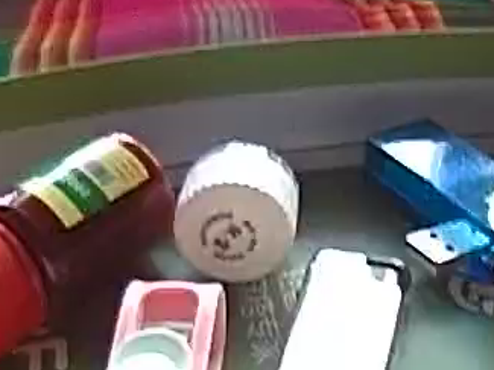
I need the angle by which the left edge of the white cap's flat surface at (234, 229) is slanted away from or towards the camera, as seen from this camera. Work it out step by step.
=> Normal (right, down, forward): x=-0.08, y=0.47, z=-0.88
Result: Away by 6°
